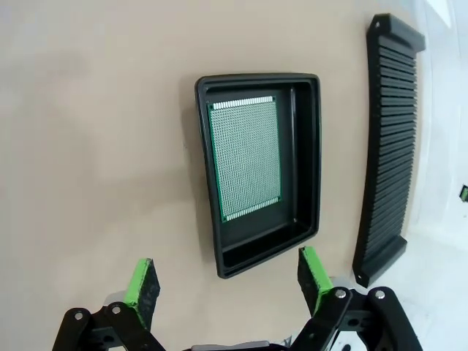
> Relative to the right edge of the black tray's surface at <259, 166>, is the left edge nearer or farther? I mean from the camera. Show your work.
Normal (right, down, forward): x=0.52, y=0.23, z=-0.82
Result: nearer
